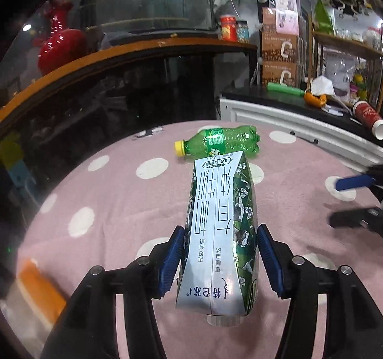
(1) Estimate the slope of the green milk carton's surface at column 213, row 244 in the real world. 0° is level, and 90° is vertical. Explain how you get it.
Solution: Normal (right, down, forward): x=-0.42, y=-0.57, z=-0.70
Up: x=-0.16, y=-0.76, z=-0.63
Result: 19°
